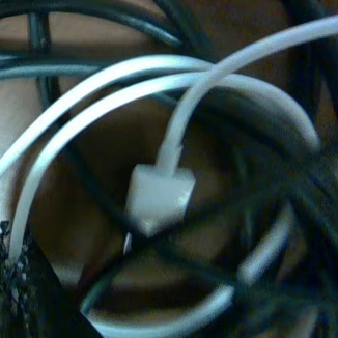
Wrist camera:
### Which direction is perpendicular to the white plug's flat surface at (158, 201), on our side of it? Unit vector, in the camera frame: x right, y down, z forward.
[0.23, 0.26, -0.94]

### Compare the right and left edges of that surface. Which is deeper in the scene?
right

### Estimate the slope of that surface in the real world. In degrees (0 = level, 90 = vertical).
6 degrees

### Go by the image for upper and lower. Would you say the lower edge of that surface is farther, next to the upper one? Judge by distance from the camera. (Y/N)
Y

